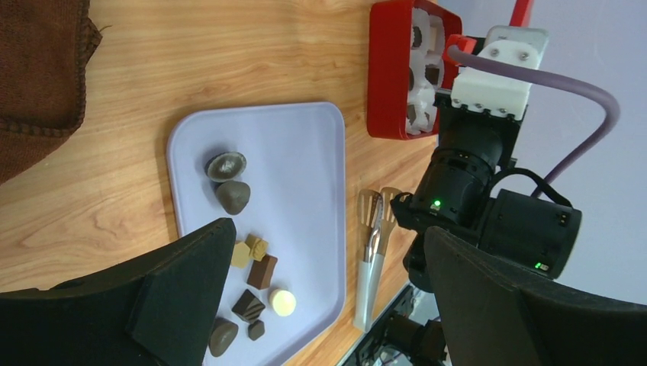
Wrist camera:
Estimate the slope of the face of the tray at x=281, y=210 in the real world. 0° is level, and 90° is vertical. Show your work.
Normal (right, down, forward): (0.76, 0.16, -0.63)
Up: (0.75, 0.16, -0.64)
Result: 1°

